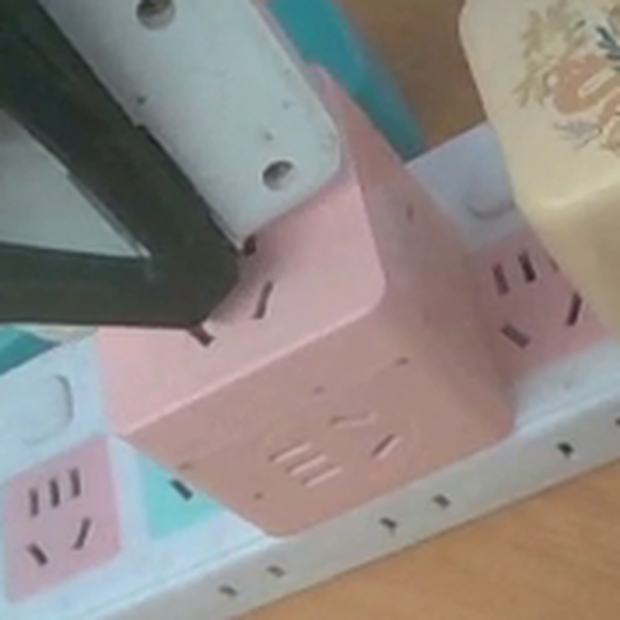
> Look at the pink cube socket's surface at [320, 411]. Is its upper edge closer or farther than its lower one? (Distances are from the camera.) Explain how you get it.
Normal (right, down, forward): x=0.17, y=0.77, z=-0.61
Result: closer
